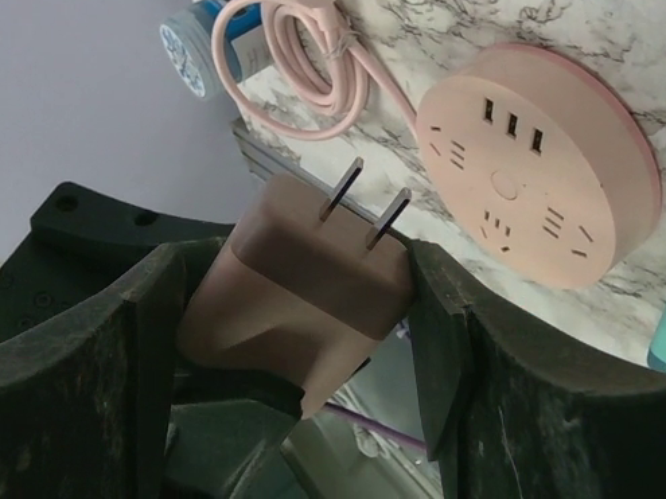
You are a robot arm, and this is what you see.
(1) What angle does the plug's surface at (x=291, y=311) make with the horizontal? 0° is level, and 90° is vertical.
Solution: 55°.
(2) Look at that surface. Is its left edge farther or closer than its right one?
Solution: Farther.
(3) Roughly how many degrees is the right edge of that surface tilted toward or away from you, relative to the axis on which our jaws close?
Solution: Toward me by 6°.
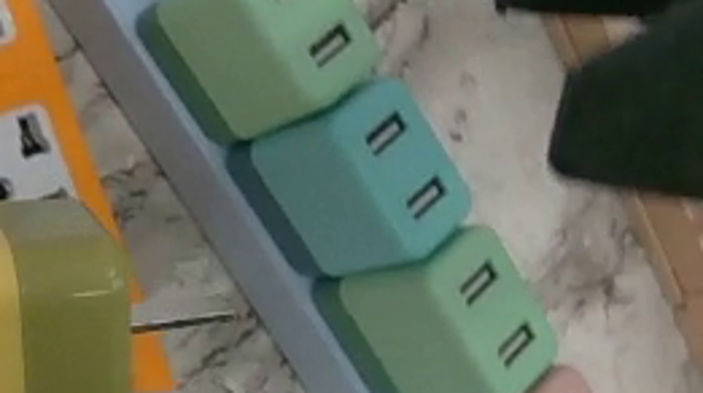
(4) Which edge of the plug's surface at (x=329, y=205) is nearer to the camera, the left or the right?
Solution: The right edge.
